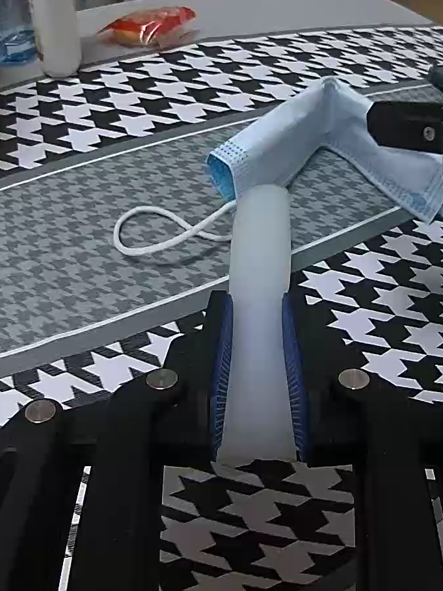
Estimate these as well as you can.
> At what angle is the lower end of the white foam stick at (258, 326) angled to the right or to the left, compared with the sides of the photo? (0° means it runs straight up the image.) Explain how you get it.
Ends: lower (253, 465); upper (263, 185)
Result: 2 deg to the left
